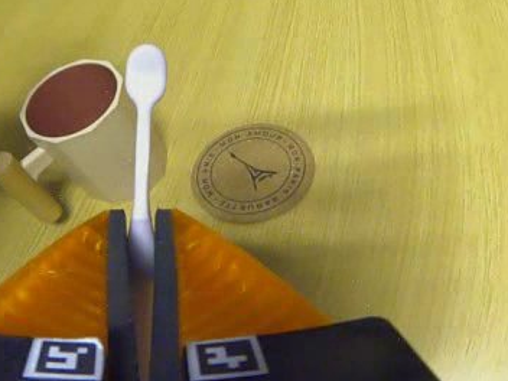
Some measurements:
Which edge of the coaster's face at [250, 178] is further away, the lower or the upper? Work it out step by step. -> Normal (right, down, forward): (-0.20, -0.44, -0.87)
Result: The upper edge
